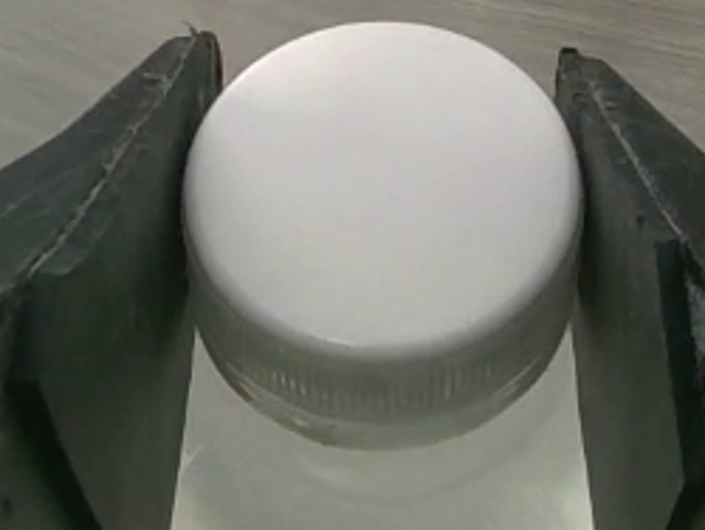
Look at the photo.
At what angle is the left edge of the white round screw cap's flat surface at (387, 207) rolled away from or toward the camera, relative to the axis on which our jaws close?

2 degrees away

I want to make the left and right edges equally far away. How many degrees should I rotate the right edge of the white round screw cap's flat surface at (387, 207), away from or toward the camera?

Turn it 2 degrees away from the camera

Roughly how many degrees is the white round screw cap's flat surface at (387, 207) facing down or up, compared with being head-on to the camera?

29 degrees up

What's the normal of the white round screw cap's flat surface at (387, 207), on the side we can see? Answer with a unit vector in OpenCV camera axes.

[-0.06, -0.45, -0.89]

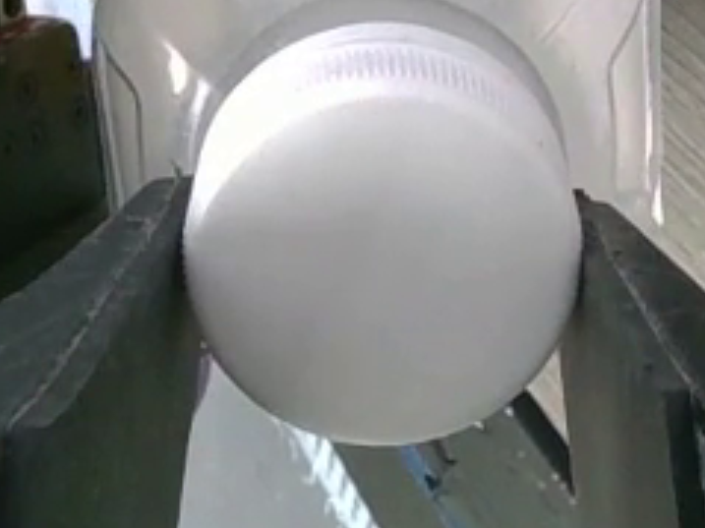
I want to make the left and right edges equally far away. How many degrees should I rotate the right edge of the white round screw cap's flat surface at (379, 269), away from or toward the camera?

Turn it 2 degrees away from the camera

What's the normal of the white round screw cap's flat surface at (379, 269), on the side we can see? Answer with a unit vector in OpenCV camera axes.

[-0.05, 0.35, -0.93]

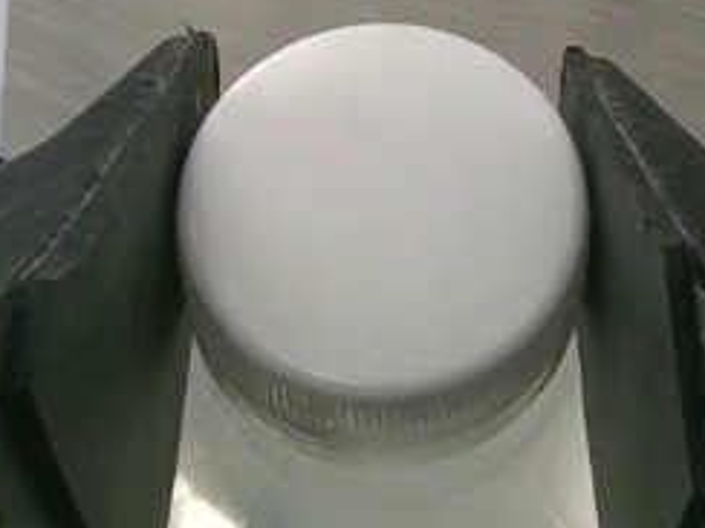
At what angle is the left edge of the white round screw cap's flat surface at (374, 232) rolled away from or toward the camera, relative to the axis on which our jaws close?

3 degrees away

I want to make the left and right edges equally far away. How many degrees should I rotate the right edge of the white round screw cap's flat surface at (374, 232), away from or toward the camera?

Turn it 4 degrees away from the camera

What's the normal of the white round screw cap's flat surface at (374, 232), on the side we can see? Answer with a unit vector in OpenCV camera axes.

[-0.09, -0.34, -0.94]

